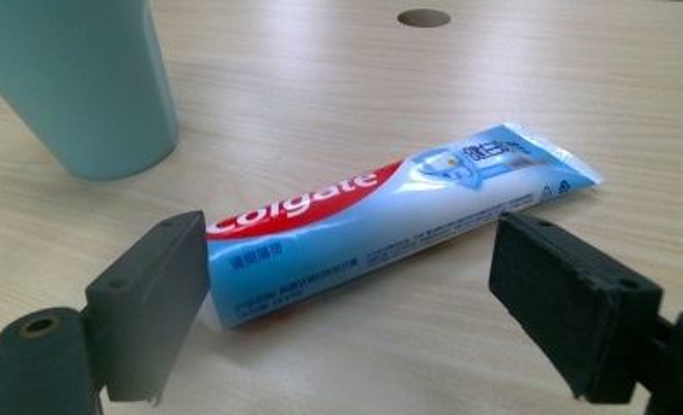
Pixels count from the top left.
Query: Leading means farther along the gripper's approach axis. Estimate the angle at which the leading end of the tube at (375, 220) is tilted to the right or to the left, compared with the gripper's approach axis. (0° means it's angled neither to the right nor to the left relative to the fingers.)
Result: to the right by 64°
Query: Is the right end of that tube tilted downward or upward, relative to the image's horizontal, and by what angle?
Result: upward by 21°
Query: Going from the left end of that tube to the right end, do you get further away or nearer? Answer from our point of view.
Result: further away
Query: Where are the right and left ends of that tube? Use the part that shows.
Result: (584, 139) and (193, 291)
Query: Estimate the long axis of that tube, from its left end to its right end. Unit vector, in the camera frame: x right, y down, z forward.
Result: x=0.85, y=-0.31, z=0.42
